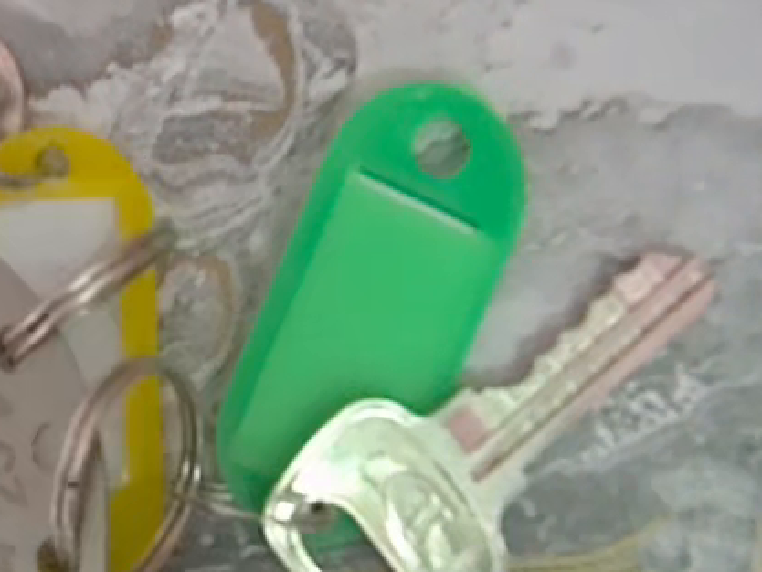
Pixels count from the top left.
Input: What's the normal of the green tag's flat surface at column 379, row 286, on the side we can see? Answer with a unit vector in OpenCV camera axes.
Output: [0.12, -0.10, -0.99]
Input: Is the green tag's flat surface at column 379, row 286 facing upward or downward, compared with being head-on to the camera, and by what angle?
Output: upward by 6°
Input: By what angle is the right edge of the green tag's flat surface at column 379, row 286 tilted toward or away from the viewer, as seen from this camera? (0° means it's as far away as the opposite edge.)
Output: away from the viewer by 7°
